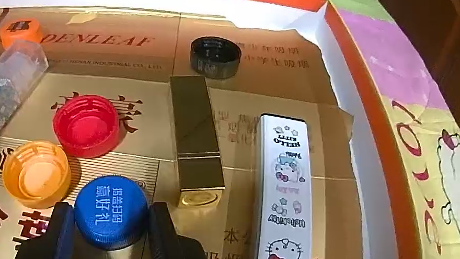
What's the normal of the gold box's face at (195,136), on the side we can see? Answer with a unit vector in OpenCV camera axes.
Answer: x=0.16, y=-0.58, z=-0.80
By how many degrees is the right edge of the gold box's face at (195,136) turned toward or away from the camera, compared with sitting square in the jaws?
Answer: Toward by 8 degrees.
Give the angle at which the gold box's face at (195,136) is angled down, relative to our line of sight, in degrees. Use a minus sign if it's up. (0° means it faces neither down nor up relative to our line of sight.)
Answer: -34
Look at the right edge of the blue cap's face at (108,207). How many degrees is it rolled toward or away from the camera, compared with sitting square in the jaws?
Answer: Toward by 4 degrees.
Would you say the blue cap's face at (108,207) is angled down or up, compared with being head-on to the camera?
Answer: Up.
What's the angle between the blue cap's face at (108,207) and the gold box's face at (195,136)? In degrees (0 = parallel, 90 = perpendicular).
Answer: 5 degrees.
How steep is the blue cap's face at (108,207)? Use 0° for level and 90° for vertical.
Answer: 2 degrees.
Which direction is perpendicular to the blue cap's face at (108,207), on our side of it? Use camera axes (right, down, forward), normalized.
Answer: x=0.23, y=-0.61, z=-0.76
